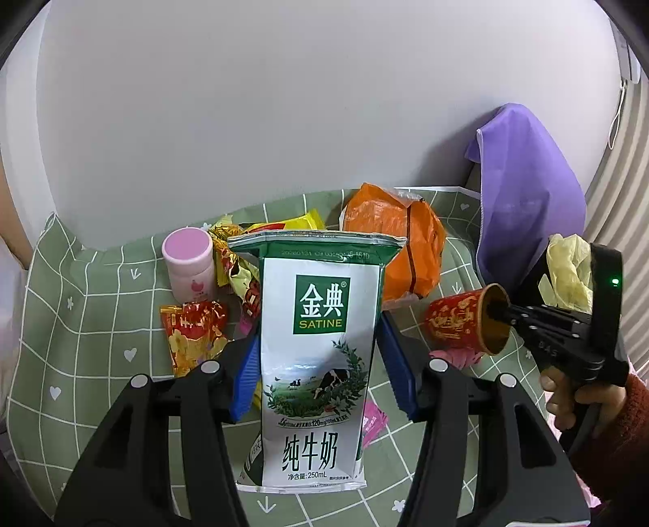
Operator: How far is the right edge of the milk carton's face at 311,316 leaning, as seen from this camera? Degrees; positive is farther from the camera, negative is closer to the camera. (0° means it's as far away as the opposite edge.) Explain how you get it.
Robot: Normal (right, down, forward): [0.19, 0.02, -0.98]
Result: 8
